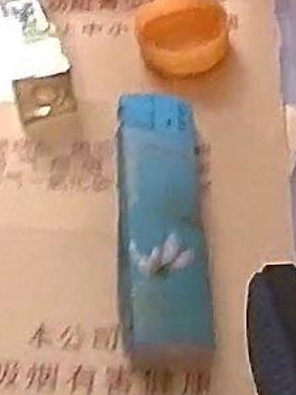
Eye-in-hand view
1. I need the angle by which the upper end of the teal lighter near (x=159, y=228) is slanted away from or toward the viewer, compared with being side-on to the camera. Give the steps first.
Ends: upper (x=149, y=92); lower (x=167, y=364)
Axis, lower to upper (right, down, forward): [-0.05, -0.83, 0.55]
Result: Away from the viewer by 32°
